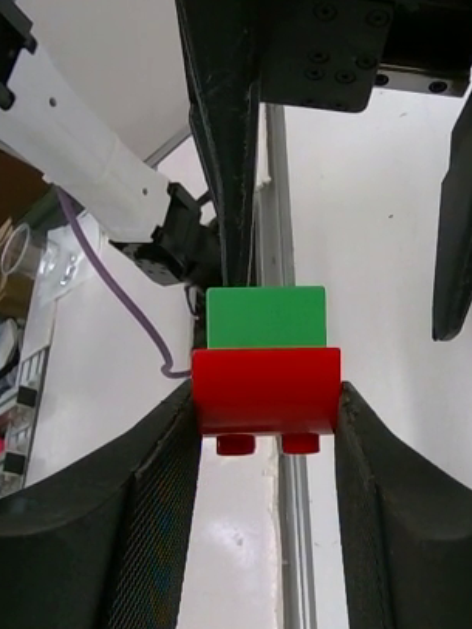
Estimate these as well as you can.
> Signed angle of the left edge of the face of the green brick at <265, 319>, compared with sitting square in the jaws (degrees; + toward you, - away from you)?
4
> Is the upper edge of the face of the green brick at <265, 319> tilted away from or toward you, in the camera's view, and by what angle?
away by 11°
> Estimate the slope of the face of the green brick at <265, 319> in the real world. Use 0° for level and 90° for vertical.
49°
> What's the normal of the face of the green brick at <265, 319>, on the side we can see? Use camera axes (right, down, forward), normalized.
x=-0.03, y=-0.20, z=-0.98
